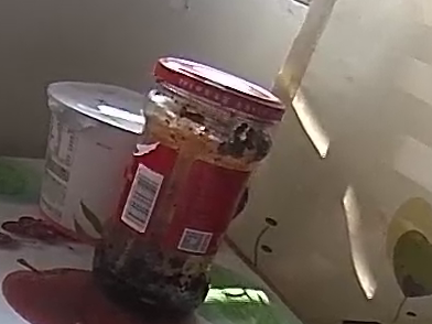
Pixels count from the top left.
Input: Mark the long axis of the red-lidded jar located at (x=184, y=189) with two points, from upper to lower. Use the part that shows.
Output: (x=228, y=73) and (x=138, y=308)
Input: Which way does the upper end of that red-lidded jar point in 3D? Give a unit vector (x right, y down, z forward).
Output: (0.36, -0.91, -0.22)
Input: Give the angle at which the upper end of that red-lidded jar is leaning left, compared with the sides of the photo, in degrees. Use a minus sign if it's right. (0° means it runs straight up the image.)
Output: -21
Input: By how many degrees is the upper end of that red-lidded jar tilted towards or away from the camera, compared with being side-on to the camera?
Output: 16° towards
